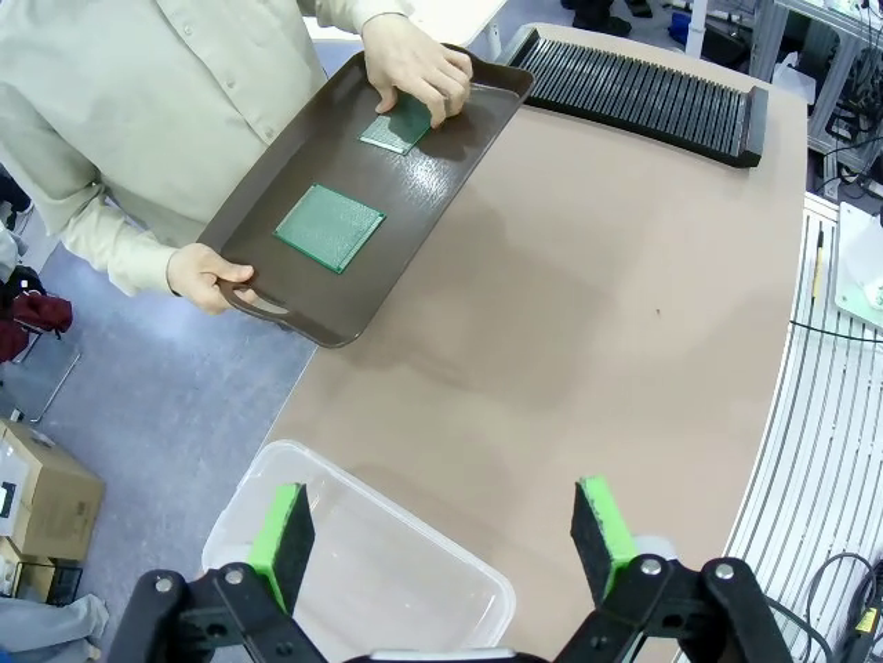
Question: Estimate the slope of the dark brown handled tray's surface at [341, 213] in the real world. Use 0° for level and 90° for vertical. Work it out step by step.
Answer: Normal (right, down, forward): [-0.23, -0.36, -0.90]
Up: [-0.19, -0.38, -0.90]
Result: 3 deg

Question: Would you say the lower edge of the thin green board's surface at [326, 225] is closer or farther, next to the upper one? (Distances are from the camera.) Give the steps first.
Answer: Normal (right, down, forward): [-0.23, -0.37, -0.90]
Result: closer

